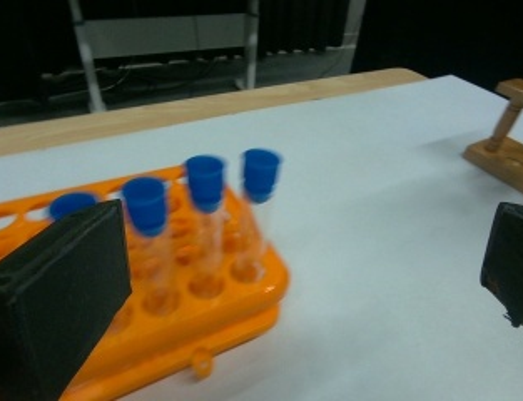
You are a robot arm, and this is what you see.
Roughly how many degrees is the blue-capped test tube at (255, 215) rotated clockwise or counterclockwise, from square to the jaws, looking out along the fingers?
Clockwise by 6 deg
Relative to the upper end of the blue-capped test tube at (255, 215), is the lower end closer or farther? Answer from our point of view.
Farther
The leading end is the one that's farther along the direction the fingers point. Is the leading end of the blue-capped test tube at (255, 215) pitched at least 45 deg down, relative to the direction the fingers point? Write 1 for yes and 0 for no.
1
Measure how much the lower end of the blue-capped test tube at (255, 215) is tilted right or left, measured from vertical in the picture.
Left by 6 deg
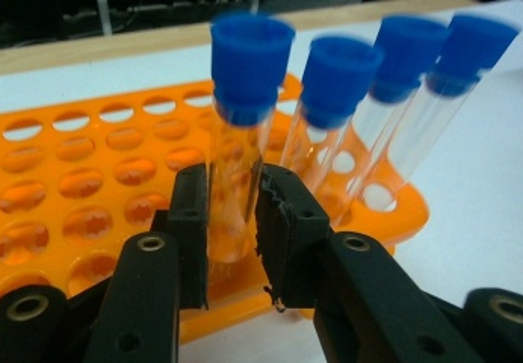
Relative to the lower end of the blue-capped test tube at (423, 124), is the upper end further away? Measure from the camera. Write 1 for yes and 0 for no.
0
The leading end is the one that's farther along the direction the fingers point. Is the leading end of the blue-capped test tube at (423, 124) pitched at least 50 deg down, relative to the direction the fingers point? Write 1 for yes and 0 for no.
1
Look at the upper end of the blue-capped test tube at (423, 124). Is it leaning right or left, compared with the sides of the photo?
Right
